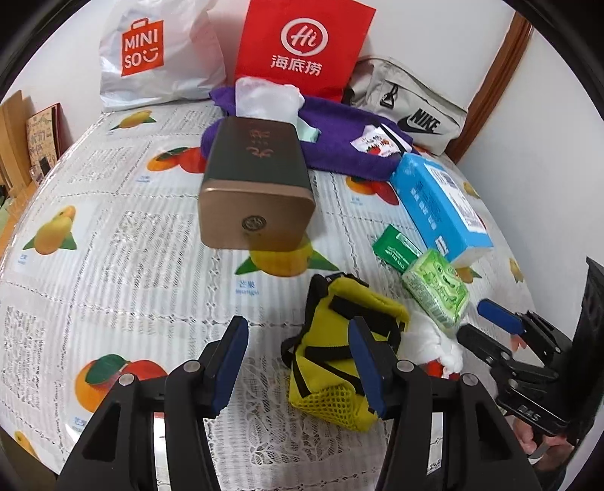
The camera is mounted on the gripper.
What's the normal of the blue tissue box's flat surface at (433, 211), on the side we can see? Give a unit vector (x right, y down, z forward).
(-0.95, 0.07, -0.30)

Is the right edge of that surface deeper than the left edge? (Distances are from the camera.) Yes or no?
no

